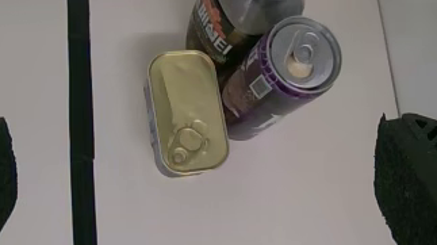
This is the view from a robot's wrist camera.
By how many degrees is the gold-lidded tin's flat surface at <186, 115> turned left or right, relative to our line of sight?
Right by 9°

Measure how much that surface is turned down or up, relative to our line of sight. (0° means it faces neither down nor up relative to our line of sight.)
Up by 13°

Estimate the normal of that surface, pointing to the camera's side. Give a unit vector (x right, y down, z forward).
x=0.21, y=-0.20, z=-0.96

